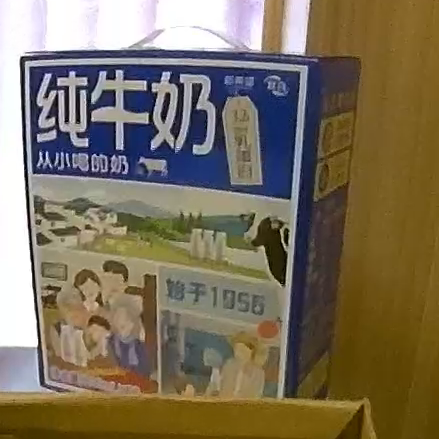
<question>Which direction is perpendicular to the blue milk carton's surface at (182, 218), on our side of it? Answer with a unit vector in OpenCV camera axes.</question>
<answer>[-0.43, 0.23, -0.87]</answer>
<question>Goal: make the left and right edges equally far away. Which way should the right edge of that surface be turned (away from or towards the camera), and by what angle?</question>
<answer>turn it away from the camera by 29 degrees</answer>
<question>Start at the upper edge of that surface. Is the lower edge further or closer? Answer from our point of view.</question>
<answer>further</answer>
